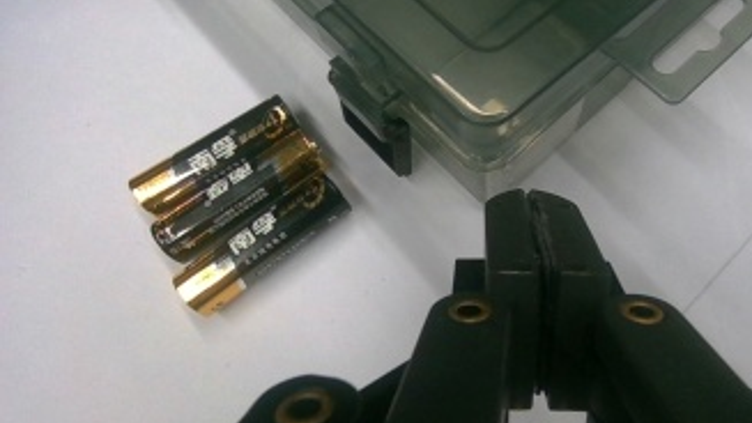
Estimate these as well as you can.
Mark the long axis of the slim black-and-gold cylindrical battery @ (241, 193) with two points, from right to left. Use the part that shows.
(313, 142) and (161, 249)

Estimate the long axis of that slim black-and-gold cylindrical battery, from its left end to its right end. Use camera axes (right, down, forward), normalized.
(0.79, -0.61, 0.03)

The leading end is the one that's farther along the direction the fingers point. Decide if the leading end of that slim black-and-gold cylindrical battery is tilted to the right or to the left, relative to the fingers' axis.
Right

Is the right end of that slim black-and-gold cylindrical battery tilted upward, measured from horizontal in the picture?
Yes

